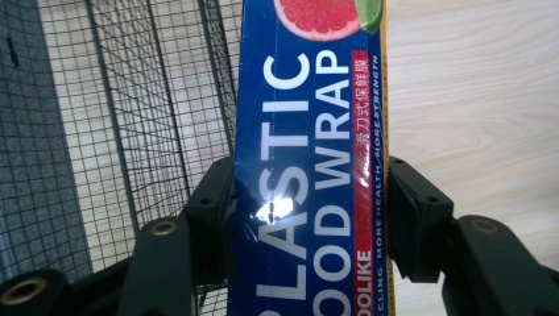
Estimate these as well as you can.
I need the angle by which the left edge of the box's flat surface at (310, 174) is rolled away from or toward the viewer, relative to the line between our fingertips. 9° away.
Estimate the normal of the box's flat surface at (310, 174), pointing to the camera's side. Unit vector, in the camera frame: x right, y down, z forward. (-0.15, -0.14, -0.98)
